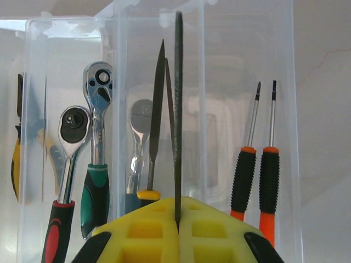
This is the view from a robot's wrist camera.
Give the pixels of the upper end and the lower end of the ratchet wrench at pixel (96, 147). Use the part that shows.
(99, 61) and (95, 237)
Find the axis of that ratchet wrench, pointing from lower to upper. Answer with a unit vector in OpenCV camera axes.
[-0.01, -1.00, 0.08]
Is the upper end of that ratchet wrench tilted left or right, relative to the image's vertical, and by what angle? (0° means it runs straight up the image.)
1 degree right
